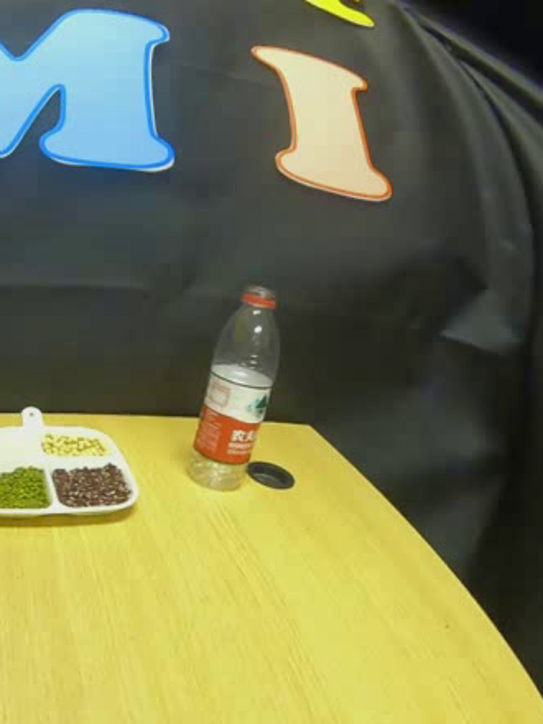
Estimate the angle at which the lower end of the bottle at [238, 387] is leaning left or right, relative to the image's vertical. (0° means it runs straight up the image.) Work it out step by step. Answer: Ends: lower [210, 487]; upper [259, 286]
Result: Left by 13°
